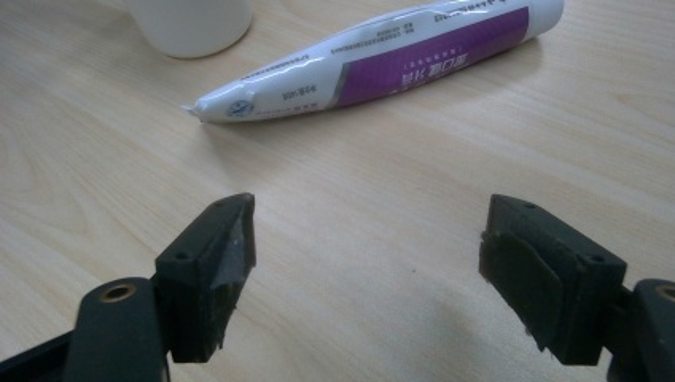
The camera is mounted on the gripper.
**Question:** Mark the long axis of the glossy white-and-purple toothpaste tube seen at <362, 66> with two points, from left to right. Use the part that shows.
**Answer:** <189, 116> and <564, 9>

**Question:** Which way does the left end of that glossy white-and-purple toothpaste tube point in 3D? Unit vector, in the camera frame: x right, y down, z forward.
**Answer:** (-0.94, 0.31, -0.14)

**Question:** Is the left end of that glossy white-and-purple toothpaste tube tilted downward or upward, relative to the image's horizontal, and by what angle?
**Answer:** down by 16°

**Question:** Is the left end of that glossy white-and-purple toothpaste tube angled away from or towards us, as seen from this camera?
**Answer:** towards

